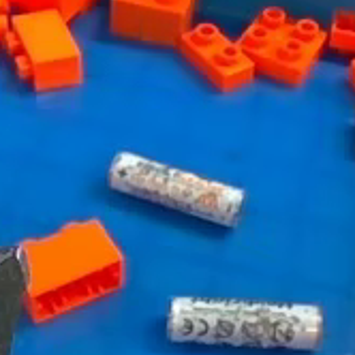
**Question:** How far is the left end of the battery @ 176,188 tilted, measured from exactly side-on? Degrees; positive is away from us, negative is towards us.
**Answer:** 13

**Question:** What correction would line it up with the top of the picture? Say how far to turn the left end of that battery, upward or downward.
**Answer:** turn it downward by 19°

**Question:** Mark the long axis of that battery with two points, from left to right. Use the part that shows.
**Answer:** 110,166 and 241,211

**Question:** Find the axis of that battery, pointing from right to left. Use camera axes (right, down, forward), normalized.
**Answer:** (-0.92, -0.31, 0.22)

